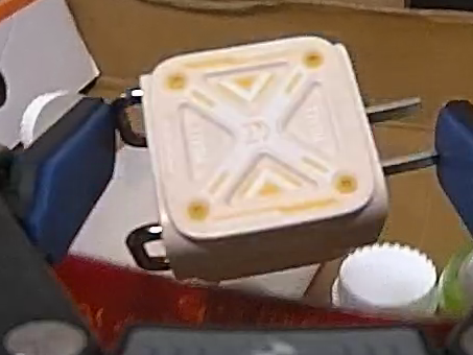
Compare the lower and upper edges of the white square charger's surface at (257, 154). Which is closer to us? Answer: the lower edge
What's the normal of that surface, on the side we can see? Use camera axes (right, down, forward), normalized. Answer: [-0.02, -0.39, -0.92]
